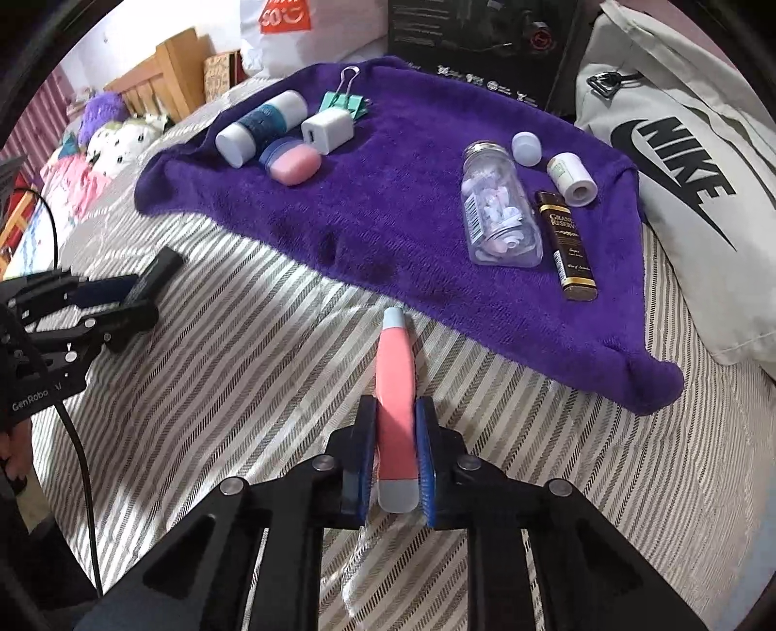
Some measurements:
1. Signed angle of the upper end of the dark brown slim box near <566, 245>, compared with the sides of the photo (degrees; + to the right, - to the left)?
-20
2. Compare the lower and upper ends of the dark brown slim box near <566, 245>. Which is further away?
Upper
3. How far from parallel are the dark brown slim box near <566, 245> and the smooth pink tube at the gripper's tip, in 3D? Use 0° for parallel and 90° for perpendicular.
6 deg
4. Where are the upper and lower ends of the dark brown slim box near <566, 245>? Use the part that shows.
<543, 190> and <584, 303>
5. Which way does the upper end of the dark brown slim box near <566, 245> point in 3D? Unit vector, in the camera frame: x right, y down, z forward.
x=0.02, y=-0.90, z=0.43
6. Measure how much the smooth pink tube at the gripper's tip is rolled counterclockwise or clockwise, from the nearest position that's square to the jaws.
3 deg CCW
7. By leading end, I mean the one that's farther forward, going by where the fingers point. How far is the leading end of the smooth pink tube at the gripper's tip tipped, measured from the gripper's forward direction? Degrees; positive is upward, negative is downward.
47
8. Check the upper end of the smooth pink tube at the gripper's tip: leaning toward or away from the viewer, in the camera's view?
Away
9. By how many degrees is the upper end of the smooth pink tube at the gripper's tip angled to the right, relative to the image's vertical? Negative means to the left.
-2
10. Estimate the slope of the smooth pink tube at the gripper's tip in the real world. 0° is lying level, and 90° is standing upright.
5 deg
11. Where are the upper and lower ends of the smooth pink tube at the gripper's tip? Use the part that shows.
<392, 306> and <399, 513>
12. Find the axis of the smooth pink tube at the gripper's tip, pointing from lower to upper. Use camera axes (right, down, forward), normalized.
x=-0.02, y=-0.86, z=0.51
